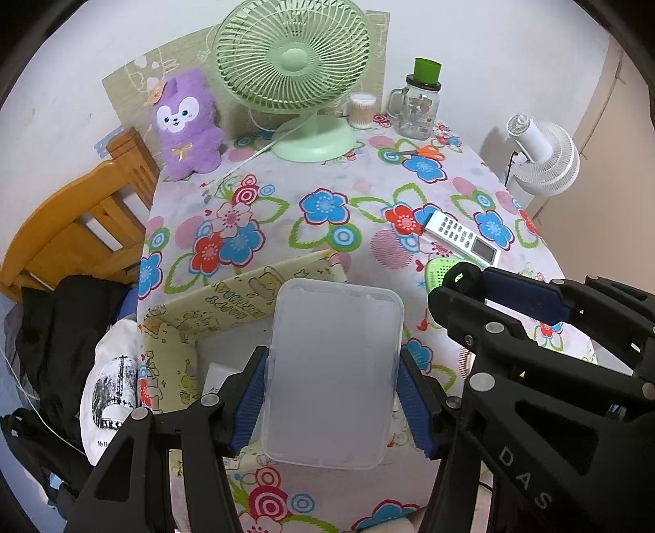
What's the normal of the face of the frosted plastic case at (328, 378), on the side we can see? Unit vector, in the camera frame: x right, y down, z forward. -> (0.01, -0.31, -0.95)
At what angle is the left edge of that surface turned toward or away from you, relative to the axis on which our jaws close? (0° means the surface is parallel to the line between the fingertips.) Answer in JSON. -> {"direction": "none", "degrees": 0}
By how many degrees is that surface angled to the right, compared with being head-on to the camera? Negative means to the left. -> 1
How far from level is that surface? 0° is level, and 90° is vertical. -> 12°
